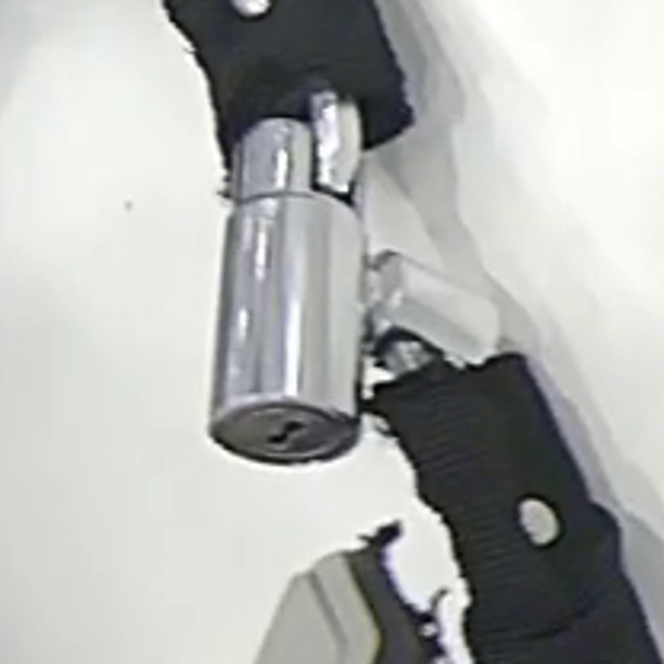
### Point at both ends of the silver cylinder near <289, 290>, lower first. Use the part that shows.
<290, 461> and <289, 116>

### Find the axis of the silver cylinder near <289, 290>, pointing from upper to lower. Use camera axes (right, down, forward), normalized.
x=0.00, y=0.85, z=-0.52

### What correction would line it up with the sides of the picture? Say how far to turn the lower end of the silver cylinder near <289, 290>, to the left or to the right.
0 degrees

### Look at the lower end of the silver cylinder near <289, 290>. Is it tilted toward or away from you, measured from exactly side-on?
toward

